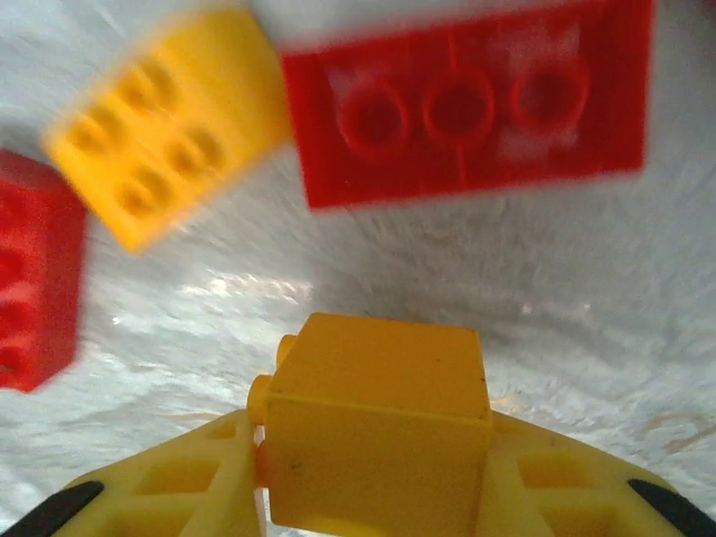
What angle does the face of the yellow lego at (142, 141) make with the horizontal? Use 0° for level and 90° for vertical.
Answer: 2 degrees
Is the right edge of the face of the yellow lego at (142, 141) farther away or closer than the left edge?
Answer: closer
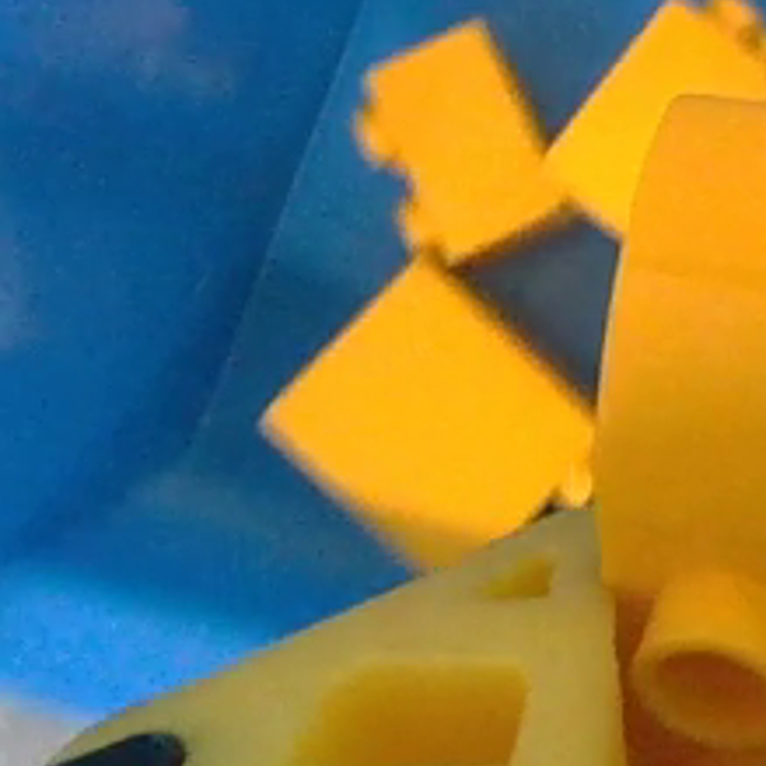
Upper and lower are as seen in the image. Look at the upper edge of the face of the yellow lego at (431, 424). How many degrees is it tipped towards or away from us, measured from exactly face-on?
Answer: 4 degrees towards
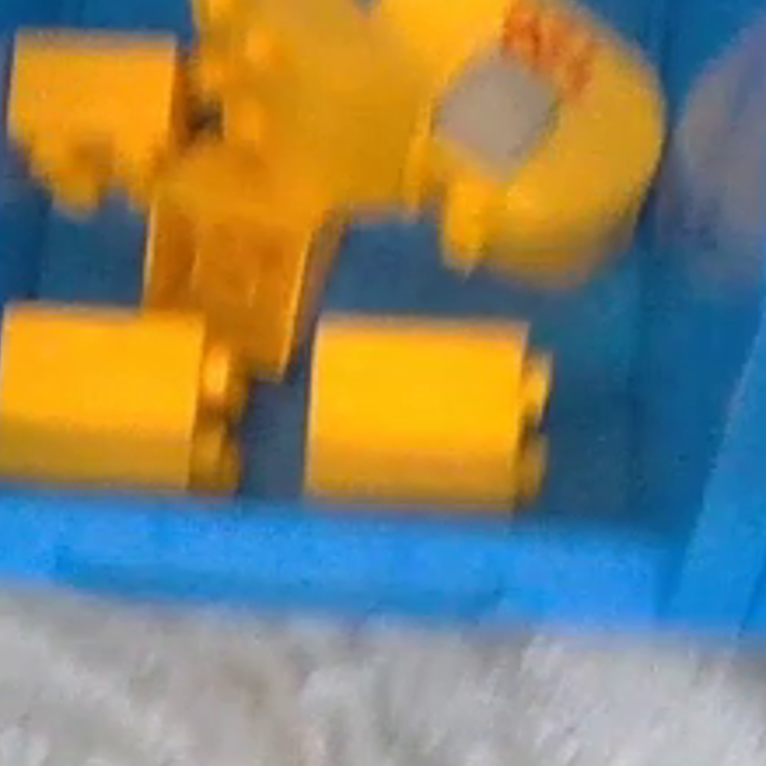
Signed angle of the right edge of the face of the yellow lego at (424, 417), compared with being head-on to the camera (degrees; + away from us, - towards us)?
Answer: -2
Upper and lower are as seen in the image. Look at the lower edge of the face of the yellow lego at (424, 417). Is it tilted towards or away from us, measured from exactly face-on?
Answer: towards
